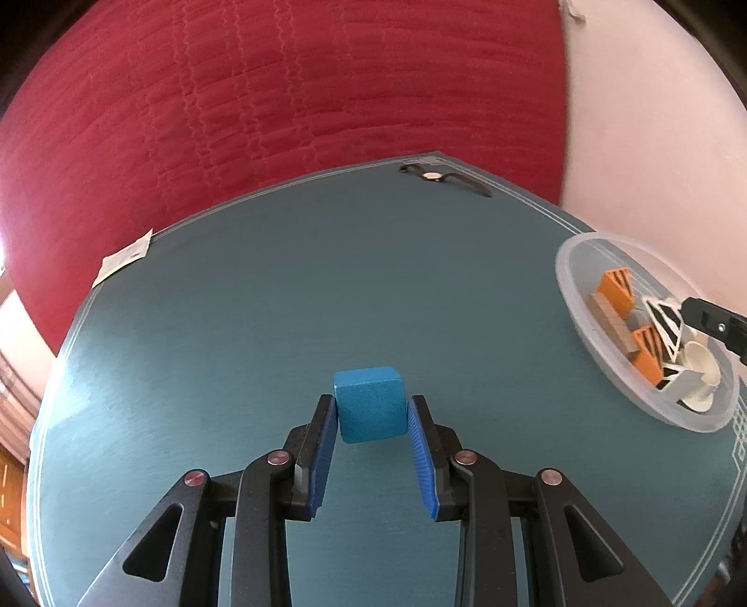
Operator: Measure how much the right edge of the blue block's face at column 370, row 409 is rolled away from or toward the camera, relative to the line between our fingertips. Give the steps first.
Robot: Normal (right, down, forward): (0.08, 0.00, -1.00)
Line between the fingertips: (1.00, 0.01, 0.01)
Result: away from the camera by 4°
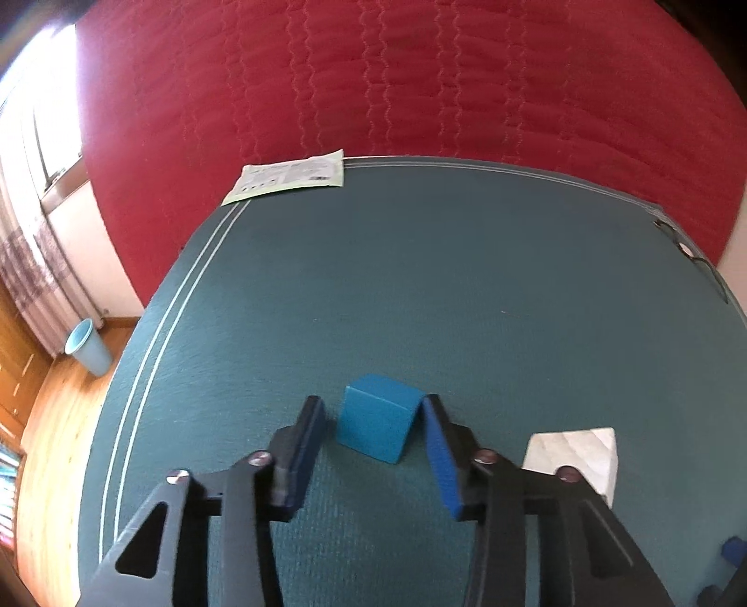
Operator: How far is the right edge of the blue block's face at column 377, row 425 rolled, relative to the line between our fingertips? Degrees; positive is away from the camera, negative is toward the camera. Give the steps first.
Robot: Normal (right, down, forward): (-0.33, -0.11, -0.94)
Line between the fingertips: (1.00, 0.01, 0.01)
Result: -19
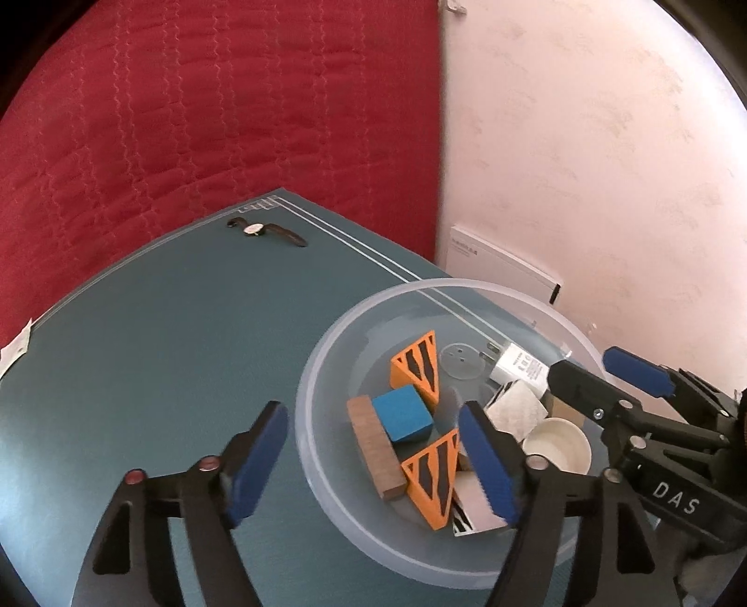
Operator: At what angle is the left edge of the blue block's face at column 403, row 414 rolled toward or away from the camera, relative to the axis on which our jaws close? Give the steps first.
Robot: Normal (right, down, forward): (-0.03, -0.72, -0.70)
Line between the fingertips: (1.00, 0.01, 0.01)
Result: away from the camera by 2°
